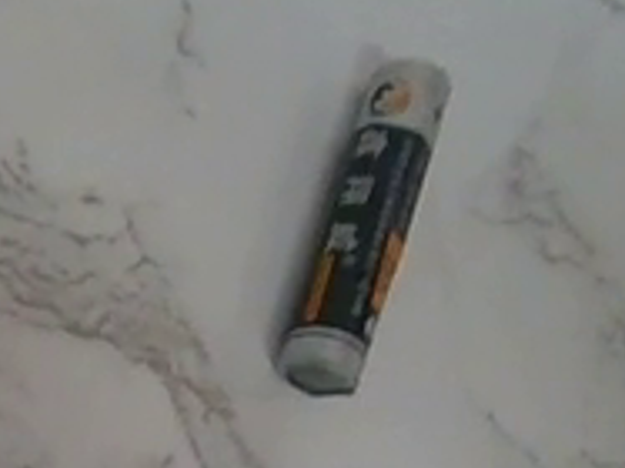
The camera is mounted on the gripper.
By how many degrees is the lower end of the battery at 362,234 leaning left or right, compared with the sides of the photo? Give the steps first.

Ends: lower 311,393; upper 419,62
Result: 18° left.

